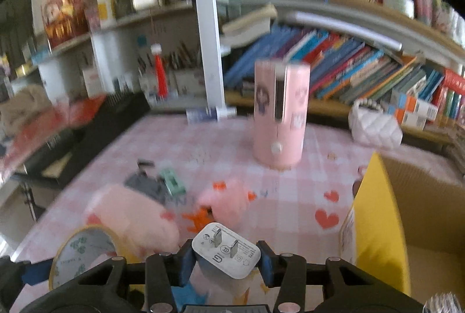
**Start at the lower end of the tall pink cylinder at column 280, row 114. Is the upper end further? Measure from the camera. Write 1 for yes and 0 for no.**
0

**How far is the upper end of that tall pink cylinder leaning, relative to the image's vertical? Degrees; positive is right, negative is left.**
3

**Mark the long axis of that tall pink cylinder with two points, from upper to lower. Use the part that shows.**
column 282, row 60 and column 275, row 169

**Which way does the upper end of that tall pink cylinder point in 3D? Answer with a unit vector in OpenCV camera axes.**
[-0.04, -0.84, -0.54]

